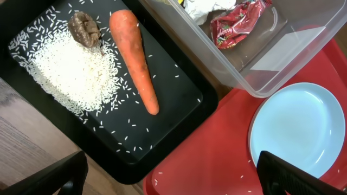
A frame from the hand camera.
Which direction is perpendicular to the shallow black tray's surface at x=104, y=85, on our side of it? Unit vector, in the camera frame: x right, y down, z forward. x=0.15, y=0.10, z=-0.98
